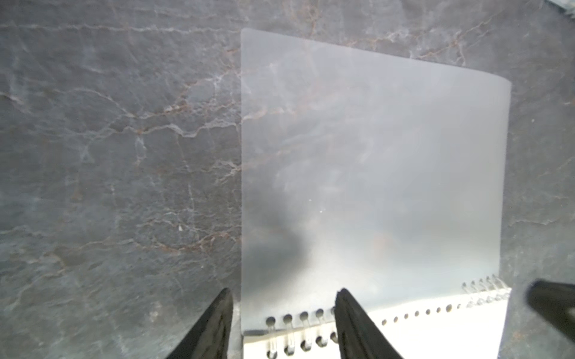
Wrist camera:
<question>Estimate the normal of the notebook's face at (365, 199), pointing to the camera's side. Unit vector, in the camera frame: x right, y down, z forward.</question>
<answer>[0.28, 0.05, -0.96]</answer>
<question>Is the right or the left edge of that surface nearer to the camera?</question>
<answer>the left edge</answer>
